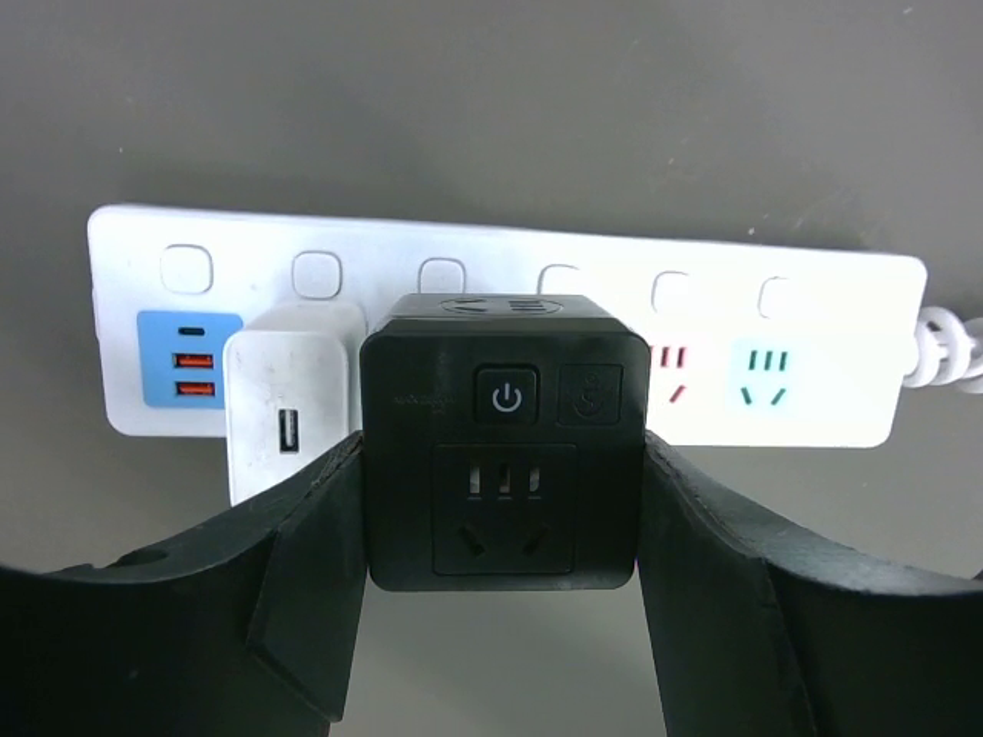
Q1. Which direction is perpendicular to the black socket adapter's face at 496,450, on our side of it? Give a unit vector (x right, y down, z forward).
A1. x=0.03, y=0.19, z=-0.98

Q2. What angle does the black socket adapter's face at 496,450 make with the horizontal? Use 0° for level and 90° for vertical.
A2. 6 deg.

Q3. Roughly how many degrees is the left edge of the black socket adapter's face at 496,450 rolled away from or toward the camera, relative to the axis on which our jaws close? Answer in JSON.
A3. {"direction": "toward", "degrees": 4}

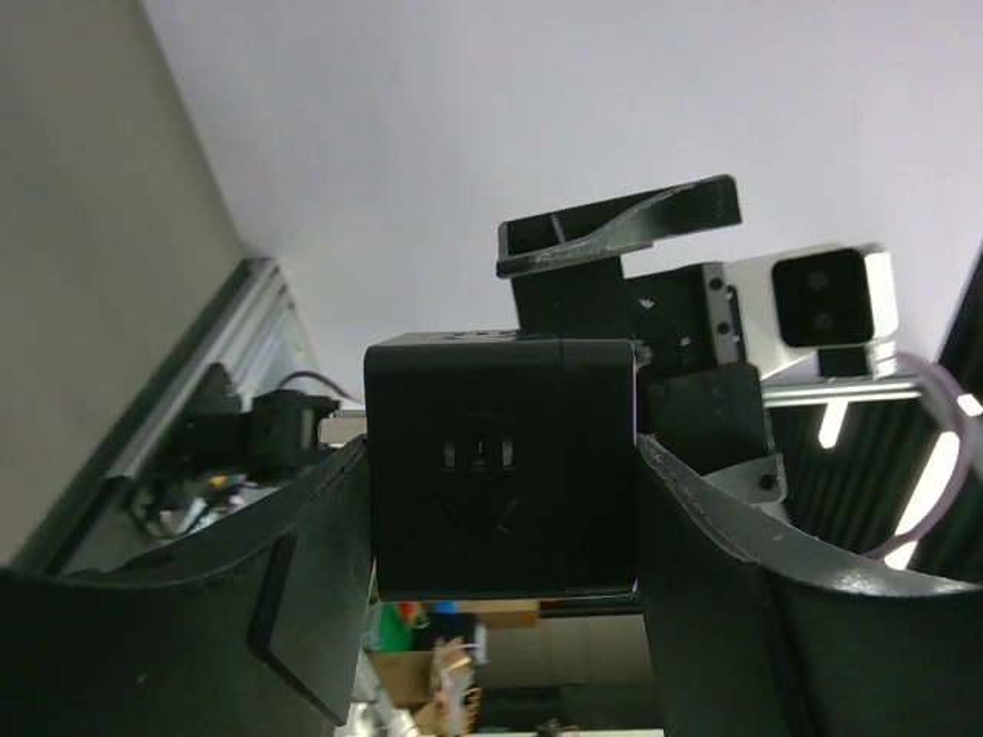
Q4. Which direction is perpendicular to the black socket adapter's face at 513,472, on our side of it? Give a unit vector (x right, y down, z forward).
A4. x=-0.05, y=0.09, z=-0.99

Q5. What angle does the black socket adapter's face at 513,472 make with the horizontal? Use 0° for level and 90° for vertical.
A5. 87 deg.

